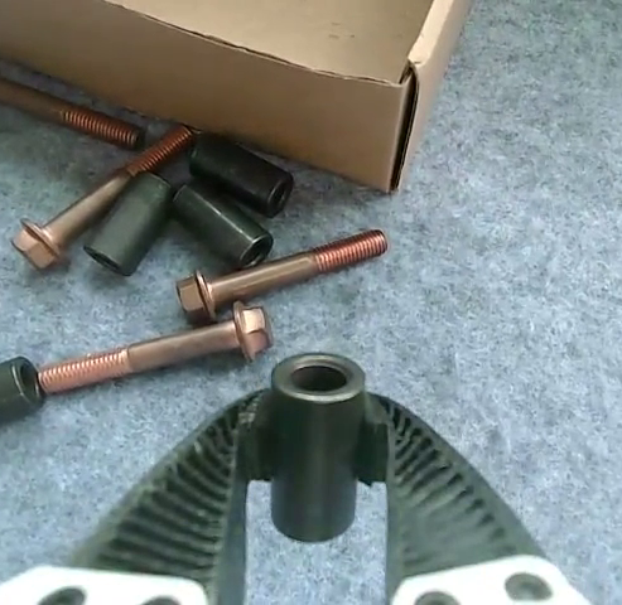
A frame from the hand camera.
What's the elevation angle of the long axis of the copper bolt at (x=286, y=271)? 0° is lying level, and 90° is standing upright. 7°.
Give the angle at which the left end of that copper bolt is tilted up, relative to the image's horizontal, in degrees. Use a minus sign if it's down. -18
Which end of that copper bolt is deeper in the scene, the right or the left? Right.
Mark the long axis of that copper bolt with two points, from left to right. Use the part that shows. (x=181, y=305) and (x=386, y=239)
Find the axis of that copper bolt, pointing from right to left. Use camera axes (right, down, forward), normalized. [-0.92, 0.32, -0.21]
